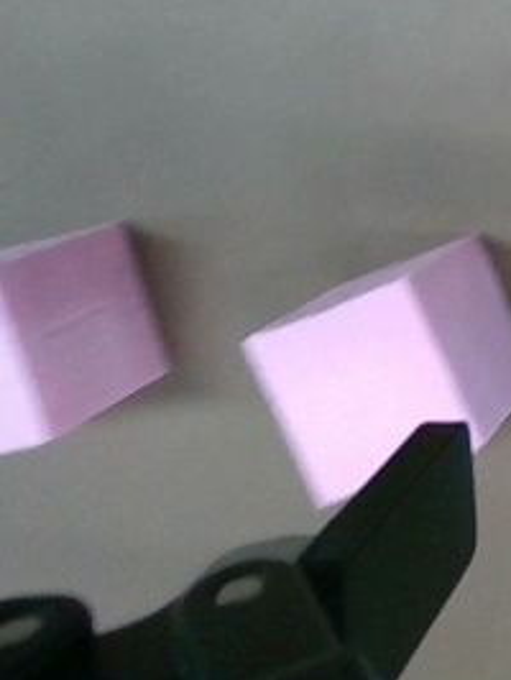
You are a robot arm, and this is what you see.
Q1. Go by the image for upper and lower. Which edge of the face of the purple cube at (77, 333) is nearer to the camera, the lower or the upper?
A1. the lower edge

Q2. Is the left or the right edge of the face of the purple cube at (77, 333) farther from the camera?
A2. the right edge

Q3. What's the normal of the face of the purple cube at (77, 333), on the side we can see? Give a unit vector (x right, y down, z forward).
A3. x=0.80, y=-0.14, z=-0.59

